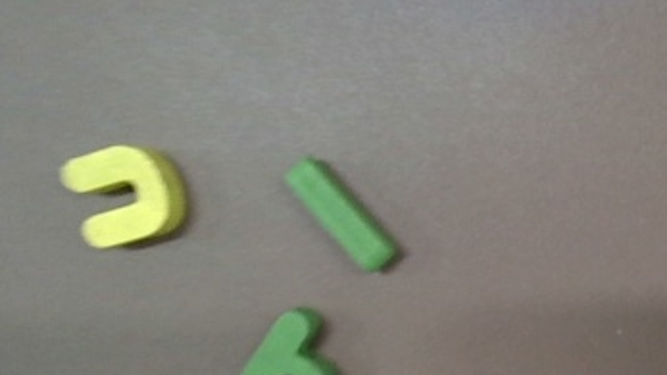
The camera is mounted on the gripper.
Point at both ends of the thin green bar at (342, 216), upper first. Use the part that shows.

(296, 164) and (386, 265)

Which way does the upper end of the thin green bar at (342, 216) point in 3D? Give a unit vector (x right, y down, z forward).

x=-0.64, y=-0.73, z=0.24

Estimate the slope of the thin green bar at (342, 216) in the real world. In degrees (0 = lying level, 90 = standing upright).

0°

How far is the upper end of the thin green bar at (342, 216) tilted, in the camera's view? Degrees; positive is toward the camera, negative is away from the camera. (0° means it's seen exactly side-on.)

-12

